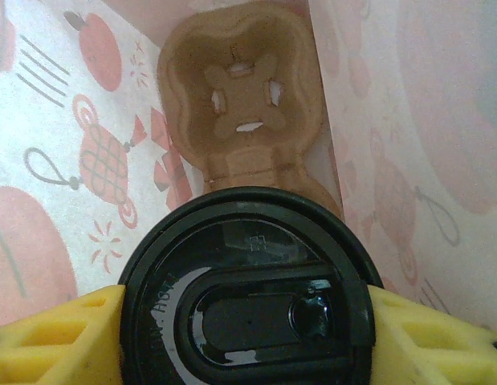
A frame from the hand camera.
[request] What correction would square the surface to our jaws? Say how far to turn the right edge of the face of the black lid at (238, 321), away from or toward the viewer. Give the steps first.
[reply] Normal (right, down, forward): [-0.09, -0.46, -0.88]
Line between the fingertips: [1.00, 0.01, 0.02]
Result: Turn it 7° away from the viewer
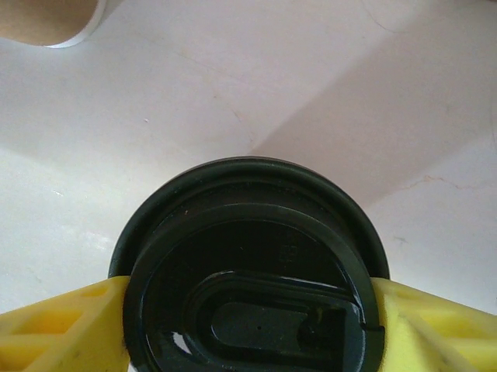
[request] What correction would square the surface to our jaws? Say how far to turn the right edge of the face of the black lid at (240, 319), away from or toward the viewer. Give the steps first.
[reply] Normal (right, down, forward): [-0.03, 0.12, -0.99]
Line between the fingertips: [1.00, 0.01, 0.00]
Result: Turn it 1° away from the viewer
